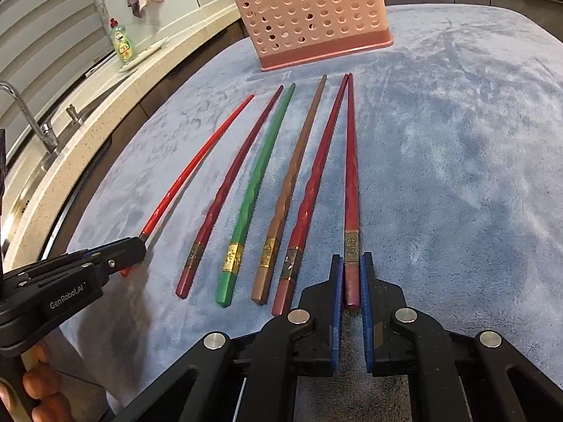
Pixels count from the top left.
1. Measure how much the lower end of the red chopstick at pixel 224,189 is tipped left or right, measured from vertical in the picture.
26° left
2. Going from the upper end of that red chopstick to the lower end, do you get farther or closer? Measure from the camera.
closer
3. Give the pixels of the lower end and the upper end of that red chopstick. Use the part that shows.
180,298 and 282,86
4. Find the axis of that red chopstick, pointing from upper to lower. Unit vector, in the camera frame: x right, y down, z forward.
x=-0.27, y=0.81, z=-0.52
